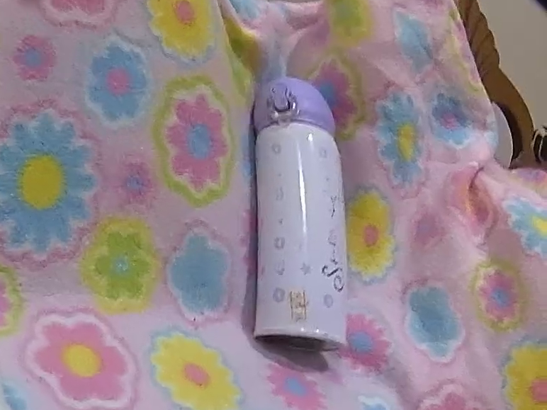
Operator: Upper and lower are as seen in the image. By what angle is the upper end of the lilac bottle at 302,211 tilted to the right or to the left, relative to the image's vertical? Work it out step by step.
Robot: Ends: upper 288,77; lower 300,347
Result: 2 deg left
